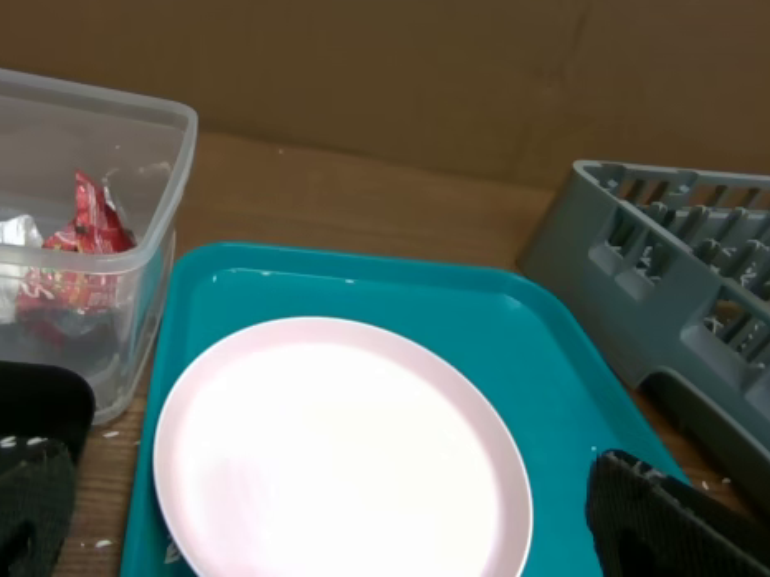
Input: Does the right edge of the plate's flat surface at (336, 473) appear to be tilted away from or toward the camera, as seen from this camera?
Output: away from the camera
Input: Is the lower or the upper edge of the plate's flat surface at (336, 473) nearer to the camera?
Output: the lower edge
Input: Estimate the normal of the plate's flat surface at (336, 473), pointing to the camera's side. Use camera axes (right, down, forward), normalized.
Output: (0.27, -0.77, -0.58)
